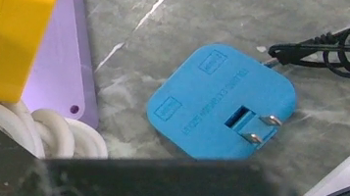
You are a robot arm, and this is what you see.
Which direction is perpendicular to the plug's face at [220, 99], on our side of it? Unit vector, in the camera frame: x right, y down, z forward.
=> [-0.15, -0.30, -0.94]
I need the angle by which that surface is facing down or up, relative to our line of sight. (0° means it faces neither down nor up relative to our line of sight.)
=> 18° up
